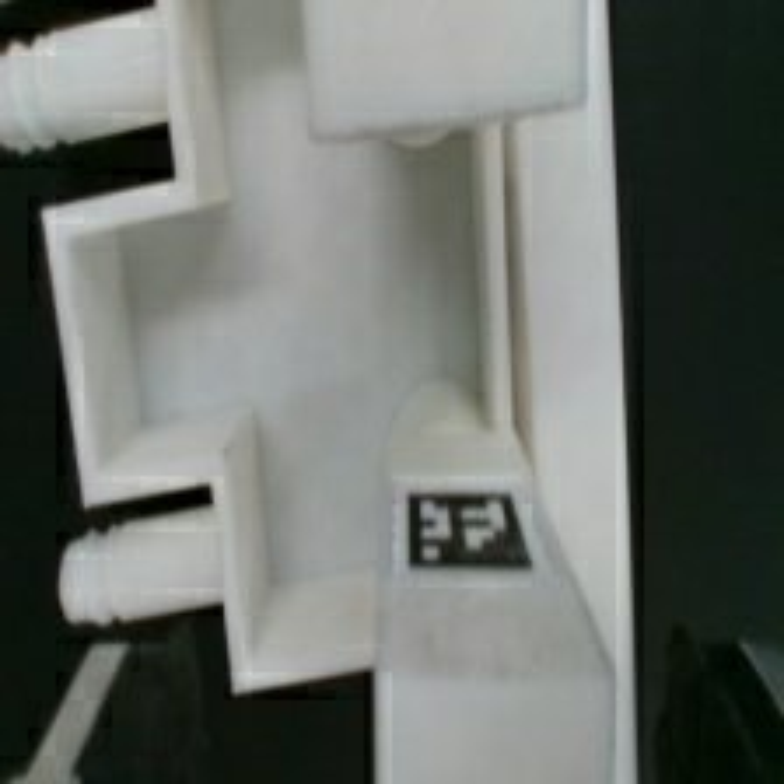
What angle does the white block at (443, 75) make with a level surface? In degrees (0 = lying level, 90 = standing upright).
0°

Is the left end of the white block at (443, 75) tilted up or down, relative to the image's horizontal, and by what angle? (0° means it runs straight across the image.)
down by 4°

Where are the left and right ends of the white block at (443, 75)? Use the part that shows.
(309, 84) and (583, 64)

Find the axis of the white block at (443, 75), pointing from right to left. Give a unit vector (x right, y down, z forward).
x=-1.00, y=0.03, z=0.03

